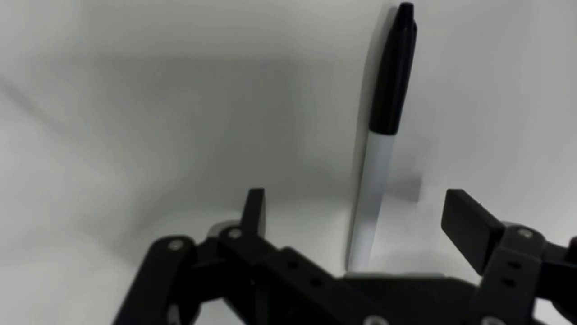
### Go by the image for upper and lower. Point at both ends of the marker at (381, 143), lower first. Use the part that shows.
(356, 273) and (407, 2)

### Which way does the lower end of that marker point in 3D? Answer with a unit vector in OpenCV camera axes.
[-0.05, 0.90, 0.43]

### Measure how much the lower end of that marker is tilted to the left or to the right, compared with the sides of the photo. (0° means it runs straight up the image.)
to the left by 11 degrees

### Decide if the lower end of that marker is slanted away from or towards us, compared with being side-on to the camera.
away from us

